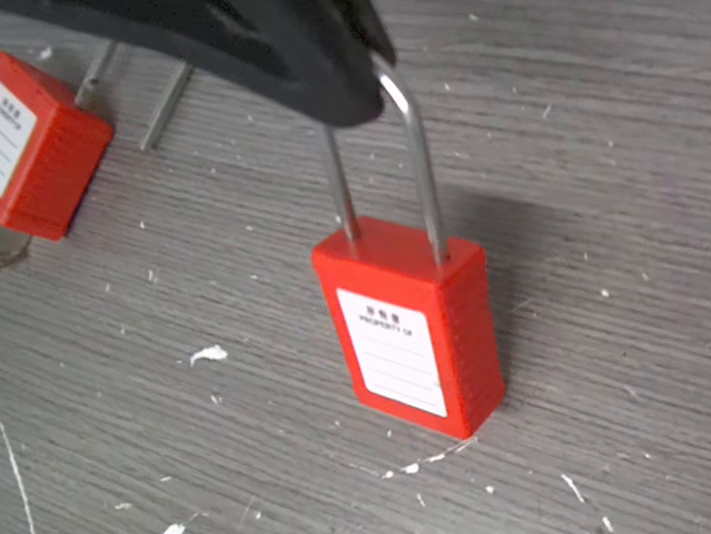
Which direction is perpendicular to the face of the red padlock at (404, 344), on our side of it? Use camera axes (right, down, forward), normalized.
x=-0.62, y=0.48, z=-0.62
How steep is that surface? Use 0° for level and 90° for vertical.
40°.
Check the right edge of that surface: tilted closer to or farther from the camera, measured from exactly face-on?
Closer.
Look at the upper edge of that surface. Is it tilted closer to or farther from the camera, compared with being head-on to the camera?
Closer.
